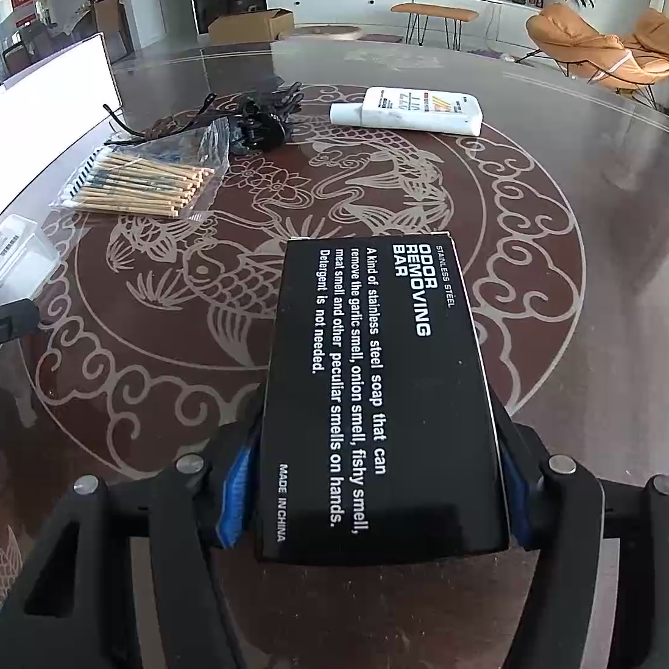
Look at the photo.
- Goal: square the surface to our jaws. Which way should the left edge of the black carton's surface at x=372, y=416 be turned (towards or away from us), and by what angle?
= turn it towards us by 1 deg
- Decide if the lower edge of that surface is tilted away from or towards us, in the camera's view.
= towards
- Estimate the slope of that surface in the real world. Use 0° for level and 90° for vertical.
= 2 deg
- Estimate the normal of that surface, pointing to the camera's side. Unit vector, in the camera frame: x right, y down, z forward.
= [-0.09, -0.57, -0.82]
